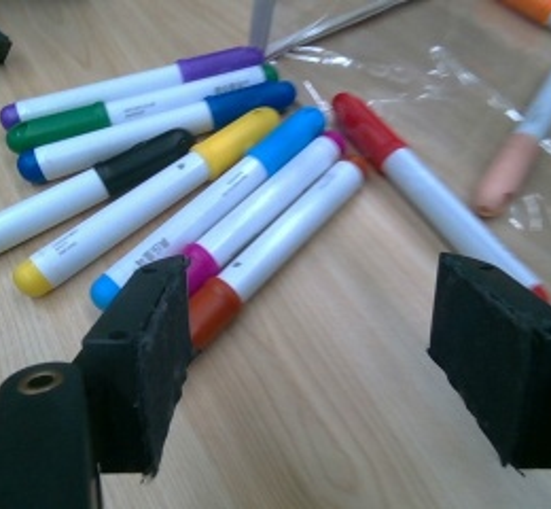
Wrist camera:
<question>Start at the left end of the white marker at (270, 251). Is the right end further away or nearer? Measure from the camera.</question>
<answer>Further away</answer>
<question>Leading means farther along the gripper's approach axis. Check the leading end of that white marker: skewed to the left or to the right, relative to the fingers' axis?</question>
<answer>Right</answer>
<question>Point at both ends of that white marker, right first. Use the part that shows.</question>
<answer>(357, 167) and (183, 336)</answer>
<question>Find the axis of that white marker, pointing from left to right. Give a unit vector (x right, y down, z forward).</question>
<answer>x=0.64, y=-0.62, z=0.45</answer>
